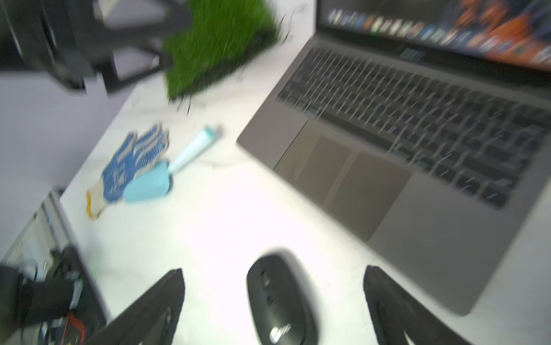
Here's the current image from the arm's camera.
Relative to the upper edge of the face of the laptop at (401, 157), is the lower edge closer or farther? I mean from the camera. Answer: closer
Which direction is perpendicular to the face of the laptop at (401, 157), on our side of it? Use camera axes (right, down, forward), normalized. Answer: [-0.38, -0.29, -0.88]
